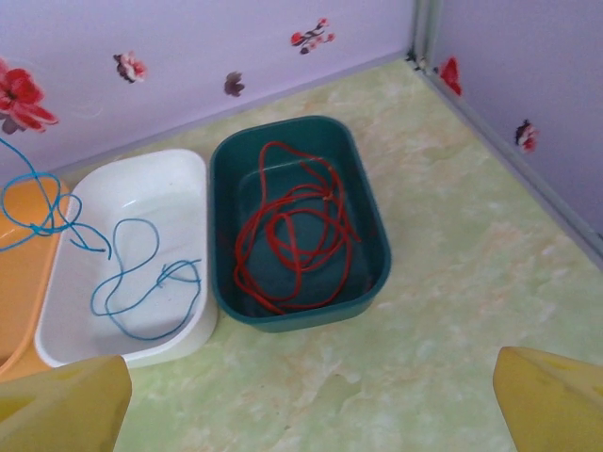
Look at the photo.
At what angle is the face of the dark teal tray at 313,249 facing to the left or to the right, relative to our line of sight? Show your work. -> Normal (right, down, forward): x=-0.16, y=-0.53, z=-0.83
Result: to the left by 9 degrees
